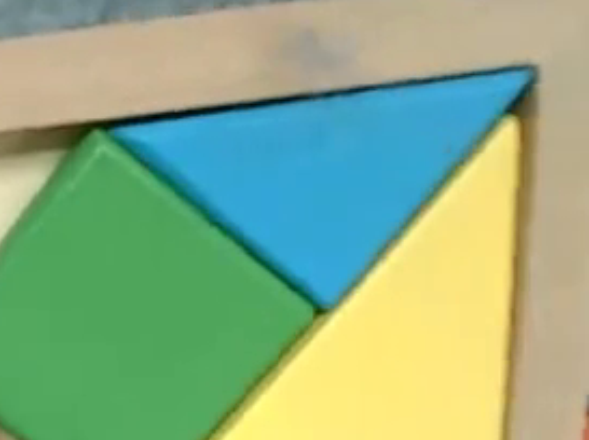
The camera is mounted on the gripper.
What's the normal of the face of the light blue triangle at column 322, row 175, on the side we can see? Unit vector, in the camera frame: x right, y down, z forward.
(0.36, 0.08, -0.93)

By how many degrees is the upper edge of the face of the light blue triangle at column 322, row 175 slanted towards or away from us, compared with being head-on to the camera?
3 degrees towards us

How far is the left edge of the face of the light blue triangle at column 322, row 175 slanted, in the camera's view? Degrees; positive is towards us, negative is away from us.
23

